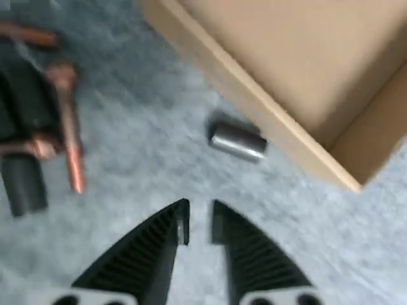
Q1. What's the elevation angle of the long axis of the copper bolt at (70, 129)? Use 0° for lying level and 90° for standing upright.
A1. 4°

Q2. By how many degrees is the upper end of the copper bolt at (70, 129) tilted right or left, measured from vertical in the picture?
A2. Left by 9°

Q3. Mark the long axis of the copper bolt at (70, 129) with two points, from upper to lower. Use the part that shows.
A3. (59, 62) and (80, 193)

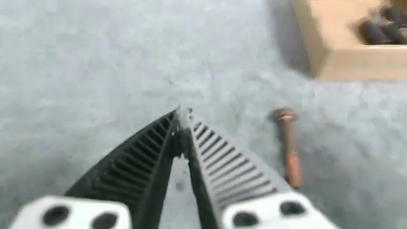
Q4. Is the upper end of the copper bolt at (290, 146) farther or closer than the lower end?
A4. Farther

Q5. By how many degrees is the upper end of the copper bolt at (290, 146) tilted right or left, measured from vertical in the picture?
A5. Left by 7°

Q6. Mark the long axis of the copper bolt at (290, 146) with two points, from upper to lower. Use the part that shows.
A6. (285, 108) and (294, 186)

